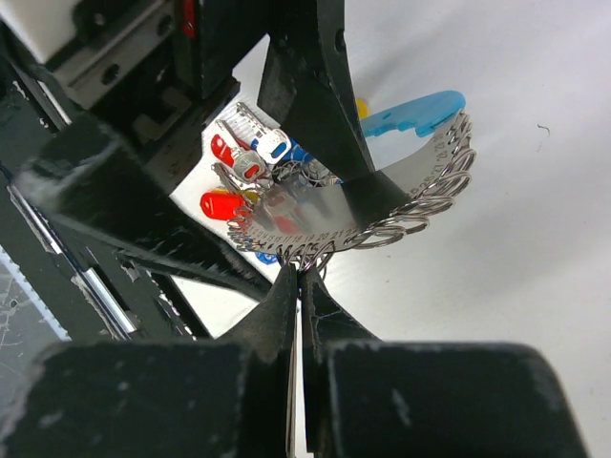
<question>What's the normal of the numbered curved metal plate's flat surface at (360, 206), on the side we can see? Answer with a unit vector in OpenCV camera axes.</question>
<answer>x=-0.52, y=-0.74, z=-0.42</answer>
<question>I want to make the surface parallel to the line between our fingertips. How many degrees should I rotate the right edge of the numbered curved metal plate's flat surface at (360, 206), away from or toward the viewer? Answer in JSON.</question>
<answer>{"turn": "away", "degrees": 32}</answer>
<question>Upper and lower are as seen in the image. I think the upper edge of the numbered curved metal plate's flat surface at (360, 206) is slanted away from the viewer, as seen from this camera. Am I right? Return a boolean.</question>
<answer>True</answer>
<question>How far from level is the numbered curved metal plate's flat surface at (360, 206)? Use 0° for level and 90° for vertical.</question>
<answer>72 degrees</answer>
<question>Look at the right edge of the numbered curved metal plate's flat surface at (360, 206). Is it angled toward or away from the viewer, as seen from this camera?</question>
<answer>Toward</answer>
